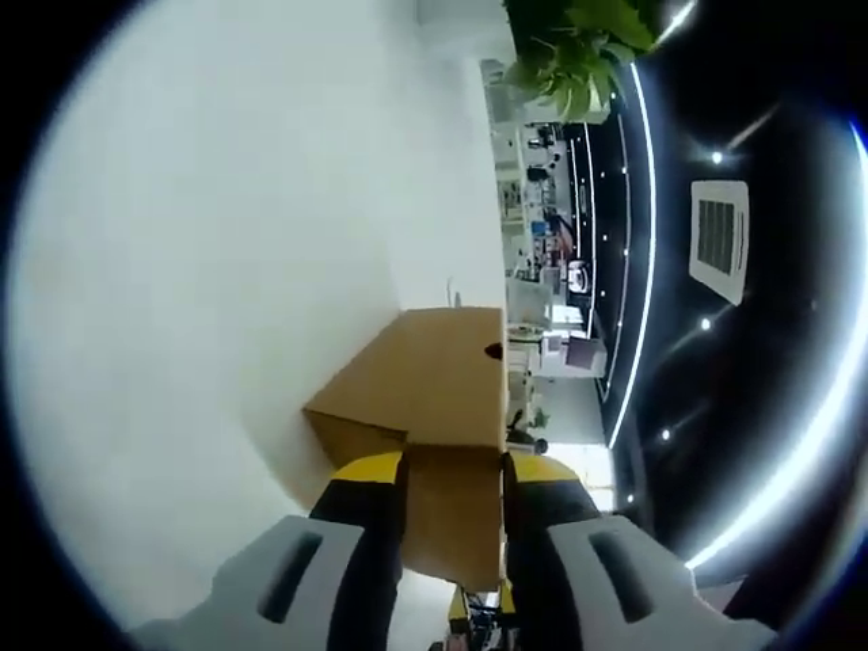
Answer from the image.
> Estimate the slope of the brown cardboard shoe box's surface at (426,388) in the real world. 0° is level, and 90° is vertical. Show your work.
Normal (right, down, forward): x=-0.20, y=-0.91, z=-0.37
Up: x=0.94, y=0.02, z=-0.35
Result: 86 deg
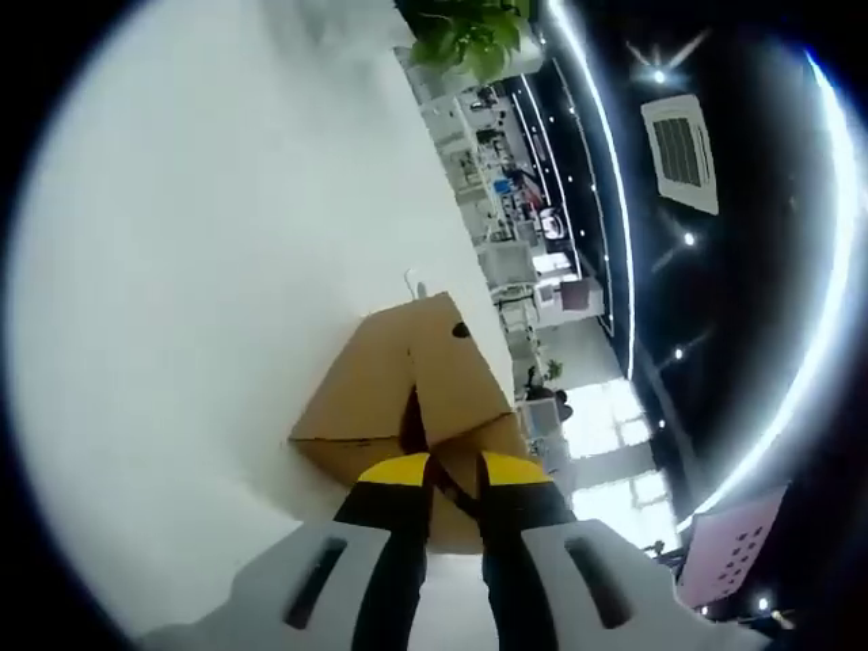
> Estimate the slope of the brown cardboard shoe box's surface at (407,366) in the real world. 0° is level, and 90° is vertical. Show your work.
Normal (right, down, forward): x=-0.42, y=-0.79, z=-0.44
Up: x=0.90, y=-0.22, z=-0.37
Result: 87 deg
